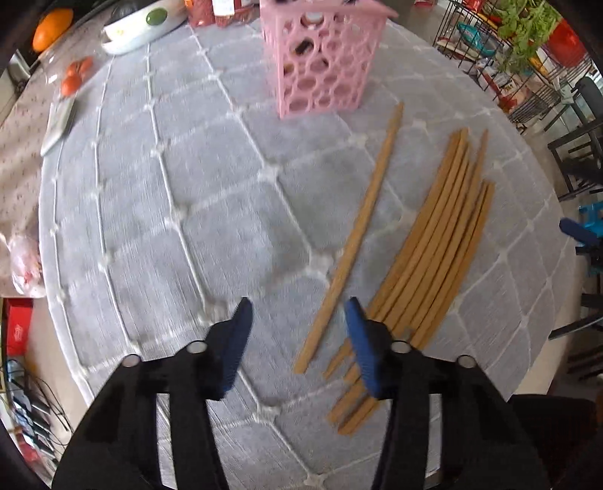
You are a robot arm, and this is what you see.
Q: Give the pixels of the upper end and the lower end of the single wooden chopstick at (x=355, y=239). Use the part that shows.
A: (x=400, y=102) and (x=296, y=373)
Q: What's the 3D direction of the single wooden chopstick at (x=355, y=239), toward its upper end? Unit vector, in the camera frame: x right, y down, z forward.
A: x=0.41, y=-0.88, z=0.25
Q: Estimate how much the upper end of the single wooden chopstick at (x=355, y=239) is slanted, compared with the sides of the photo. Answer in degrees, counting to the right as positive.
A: 21
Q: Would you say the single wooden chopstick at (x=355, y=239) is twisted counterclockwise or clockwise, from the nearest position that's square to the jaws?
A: CW
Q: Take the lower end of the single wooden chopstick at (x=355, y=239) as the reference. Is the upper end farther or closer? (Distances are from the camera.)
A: Farther
